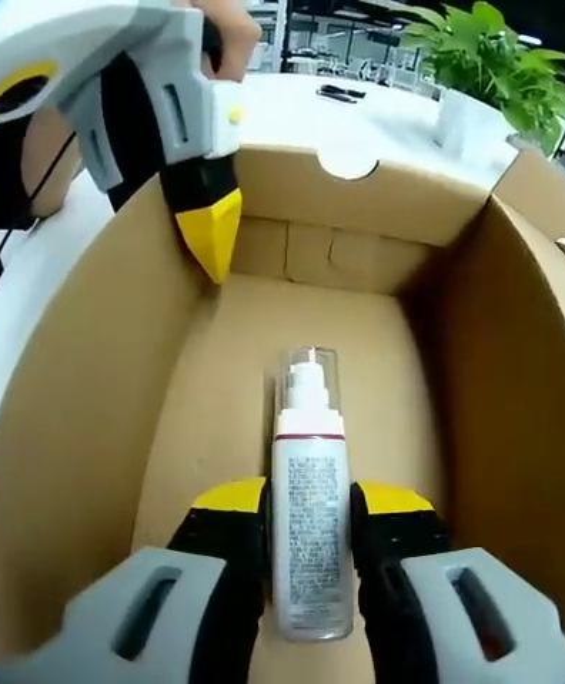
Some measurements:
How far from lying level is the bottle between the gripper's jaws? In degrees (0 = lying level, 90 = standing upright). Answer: 8 degrees.
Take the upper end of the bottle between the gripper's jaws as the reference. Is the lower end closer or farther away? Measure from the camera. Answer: Closer.
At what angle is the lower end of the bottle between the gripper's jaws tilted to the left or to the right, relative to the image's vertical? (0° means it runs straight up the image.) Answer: 1 degree right.
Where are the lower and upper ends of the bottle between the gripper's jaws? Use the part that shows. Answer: x=311, y=640 and x=308, y=348
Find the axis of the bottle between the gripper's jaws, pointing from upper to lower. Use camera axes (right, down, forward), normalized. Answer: x=-0.04, y=0.75, z=-0.66
